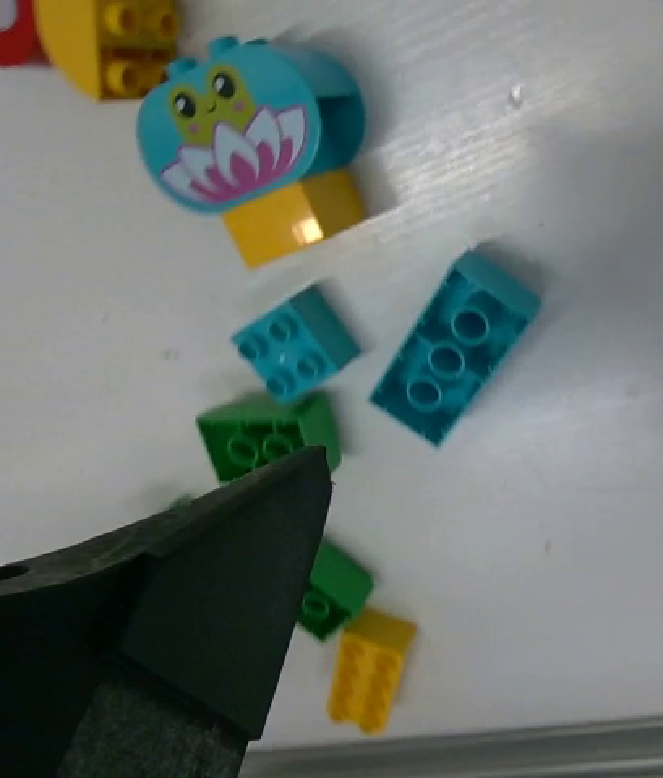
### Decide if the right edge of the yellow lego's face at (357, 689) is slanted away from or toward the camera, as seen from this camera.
toward the camera

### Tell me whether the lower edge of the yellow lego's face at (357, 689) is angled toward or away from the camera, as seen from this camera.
away from the camera

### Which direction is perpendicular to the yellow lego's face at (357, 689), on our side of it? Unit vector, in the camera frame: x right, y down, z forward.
[-0.42, 0.40, -0.81]

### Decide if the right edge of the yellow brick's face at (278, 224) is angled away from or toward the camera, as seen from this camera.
toward the camera

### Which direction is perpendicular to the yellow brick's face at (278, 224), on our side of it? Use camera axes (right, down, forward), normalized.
[-0.44, 0.43, -0.79]

